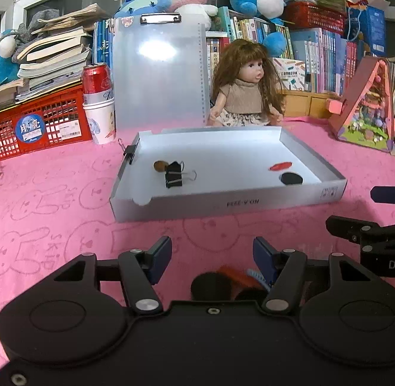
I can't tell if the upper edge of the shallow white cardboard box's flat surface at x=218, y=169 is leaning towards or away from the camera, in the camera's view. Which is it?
Away.
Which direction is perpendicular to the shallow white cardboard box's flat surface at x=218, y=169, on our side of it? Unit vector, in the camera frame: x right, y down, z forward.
[-0.02, -0.81, -0.59]
